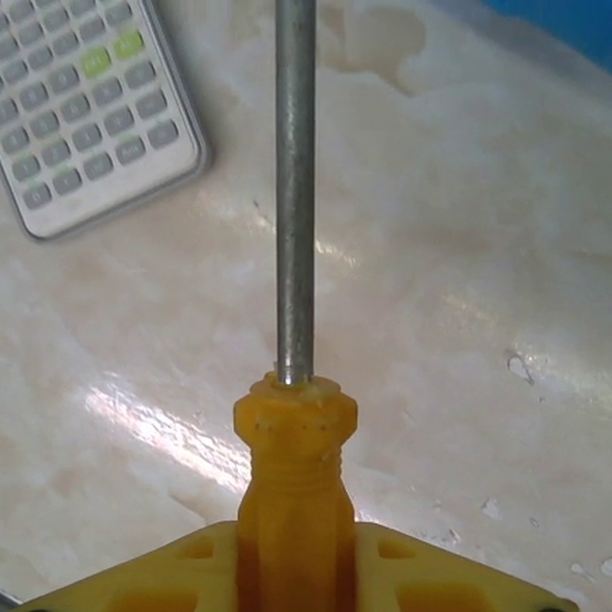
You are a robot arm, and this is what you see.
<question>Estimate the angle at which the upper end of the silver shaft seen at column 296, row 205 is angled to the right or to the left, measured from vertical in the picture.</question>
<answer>0 degrees.</answer>
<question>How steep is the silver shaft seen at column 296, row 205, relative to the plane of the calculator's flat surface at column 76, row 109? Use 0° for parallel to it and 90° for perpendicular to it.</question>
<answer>3 degrees.</answer>
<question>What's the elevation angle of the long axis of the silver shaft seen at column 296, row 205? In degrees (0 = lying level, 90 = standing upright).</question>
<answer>3 degrees.</answer>
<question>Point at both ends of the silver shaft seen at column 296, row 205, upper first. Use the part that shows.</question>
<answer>column 297, row 0 and column 295, row 383</answer>
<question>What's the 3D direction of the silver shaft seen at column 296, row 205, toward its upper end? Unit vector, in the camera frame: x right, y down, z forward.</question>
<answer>x=0.01, y=-0.99, z=-0.11</answer>
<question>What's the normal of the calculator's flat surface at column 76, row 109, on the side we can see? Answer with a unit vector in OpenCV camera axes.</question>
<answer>x=-0.15, y=0.06, z=-0.99</answer>
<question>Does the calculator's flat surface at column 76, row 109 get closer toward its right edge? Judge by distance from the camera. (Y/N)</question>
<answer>Y</answer>
